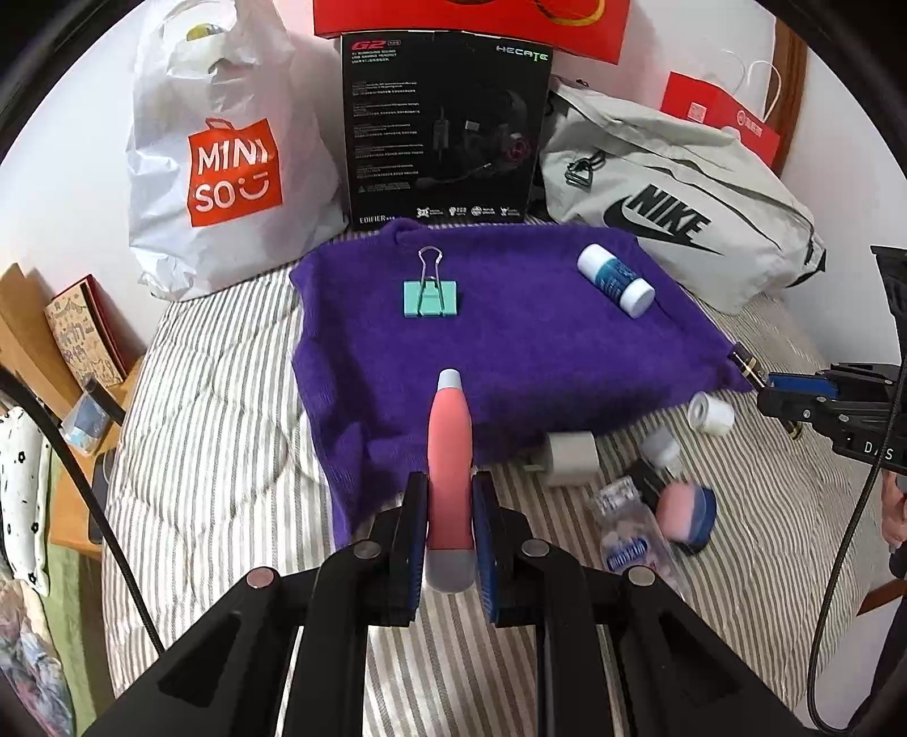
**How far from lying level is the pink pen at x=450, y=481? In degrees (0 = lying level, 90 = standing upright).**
2°

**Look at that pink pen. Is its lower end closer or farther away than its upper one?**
closer

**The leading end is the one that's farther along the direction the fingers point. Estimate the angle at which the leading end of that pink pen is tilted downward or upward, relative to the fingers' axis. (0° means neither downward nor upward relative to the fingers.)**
up by 42°

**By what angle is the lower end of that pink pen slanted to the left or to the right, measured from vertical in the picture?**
0°

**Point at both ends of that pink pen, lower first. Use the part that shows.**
x=450, y=592 and x=449, y=369

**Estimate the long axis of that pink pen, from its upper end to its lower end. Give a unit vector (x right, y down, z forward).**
[0.01, 0.80, -0.60]

